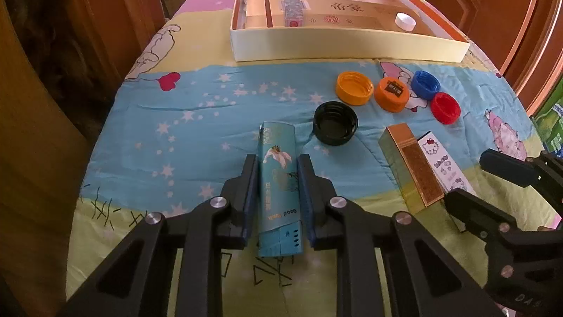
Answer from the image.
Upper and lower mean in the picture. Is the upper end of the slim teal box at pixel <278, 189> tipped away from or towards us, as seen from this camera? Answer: Away from us
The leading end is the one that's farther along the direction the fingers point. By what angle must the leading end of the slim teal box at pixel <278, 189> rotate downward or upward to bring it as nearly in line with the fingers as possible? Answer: Turn it downward by 38°
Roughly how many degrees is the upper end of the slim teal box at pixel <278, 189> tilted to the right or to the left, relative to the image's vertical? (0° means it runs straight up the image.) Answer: To the left by 2°
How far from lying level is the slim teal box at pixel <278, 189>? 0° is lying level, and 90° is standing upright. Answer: 4°
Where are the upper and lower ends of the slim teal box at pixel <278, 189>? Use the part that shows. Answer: <275, 122> and <280, 256>
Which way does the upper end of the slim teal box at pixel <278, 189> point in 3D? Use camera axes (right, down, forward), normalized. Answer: (-0.04, -0.92, 0.39)
